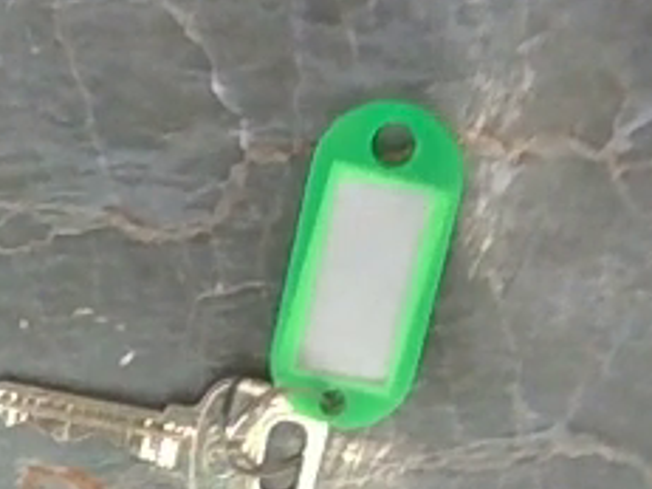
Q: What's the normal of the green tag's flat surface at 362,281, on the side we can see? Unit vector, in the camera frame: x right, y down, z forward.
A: [0.02, 0.14, -0.99]
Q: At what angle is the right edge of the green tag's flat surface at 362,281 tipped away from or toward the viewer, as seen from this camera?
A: Away by 3 deg
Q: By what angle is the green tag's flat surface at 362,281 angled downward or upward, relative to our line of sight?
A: Down by 9 deg
